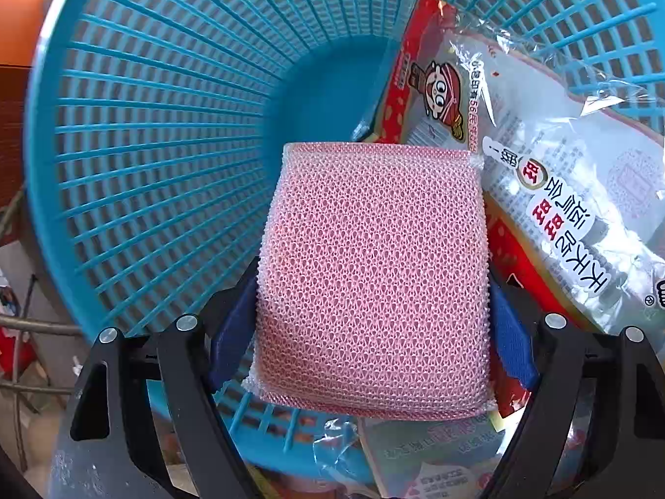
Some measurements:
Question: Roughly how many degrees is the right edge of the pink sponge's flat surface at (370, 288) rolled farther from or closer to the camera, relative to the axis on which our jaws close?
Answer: 4° closer to the camera

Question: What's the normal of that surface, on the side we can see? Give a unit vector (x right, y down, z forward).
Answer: [-0.19, -0.19, -0.96]

